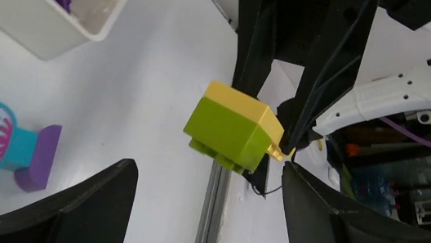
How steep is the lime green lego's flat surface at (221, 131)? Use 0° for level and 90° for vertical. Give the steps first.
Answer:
Normal (right, down, forward): [-0.36, -0.21, -0.91]
Up: [0.79, -0.25, -0.56]
Result: 74°
